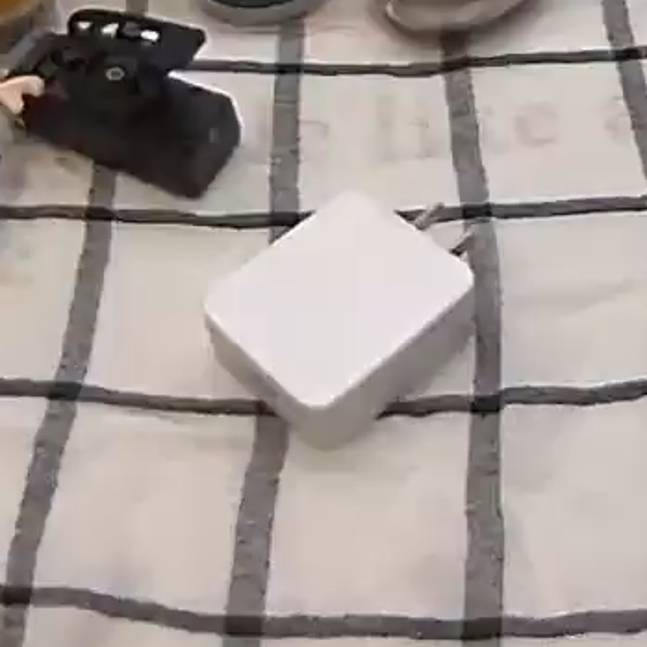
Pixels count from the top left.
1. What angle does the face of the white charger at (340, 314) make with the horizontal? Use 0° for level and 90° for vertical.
1 deg
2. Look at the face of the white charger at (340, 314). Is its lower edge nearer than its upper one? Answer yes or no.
yes
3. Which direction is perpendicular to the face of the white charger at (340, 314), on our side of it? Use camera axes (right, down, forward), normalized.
(-0.10, -0.54, -0.83)
